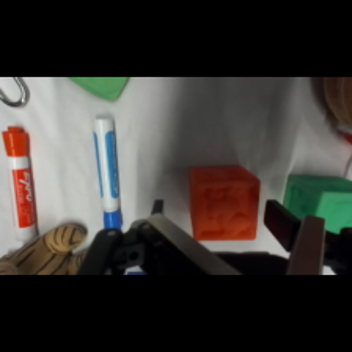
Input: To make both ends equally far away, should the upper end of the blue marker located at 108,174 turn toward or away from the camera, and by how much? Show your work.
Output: Ends: upper 103,116; lower 113,229
Axis, lower to upper (right, down, forward): (0.01, -0.96, -0.27)
Result: Turn it 15 degrees away from the camera
